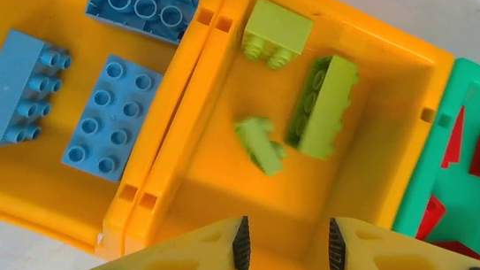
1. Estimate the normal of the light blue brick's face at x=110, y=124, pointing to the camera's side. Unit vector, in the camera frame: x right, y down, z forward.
(-0.01, 0.02, -1.00)
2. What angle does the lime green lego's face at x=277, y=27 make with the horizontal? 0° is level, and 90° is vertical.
8°
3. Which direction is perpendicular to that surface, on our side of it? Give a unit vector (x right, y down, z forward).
(0.04, 0.19, -0.98)
